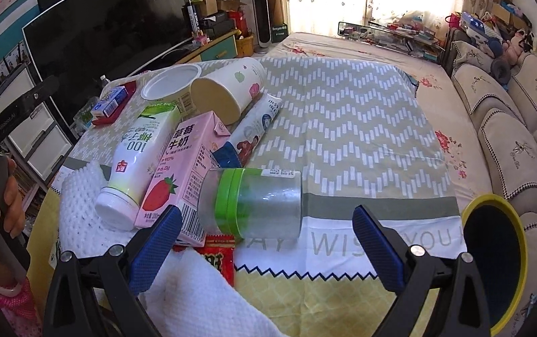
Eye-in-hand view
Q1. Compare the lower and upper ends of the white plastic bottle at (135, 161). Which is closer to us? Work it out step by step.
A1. Ends: lower (111, 226); upper (166, 99)
Axis, upper to lower (right, down, forward): (0.04, 0.79, -0.62)
Result: The lower end.

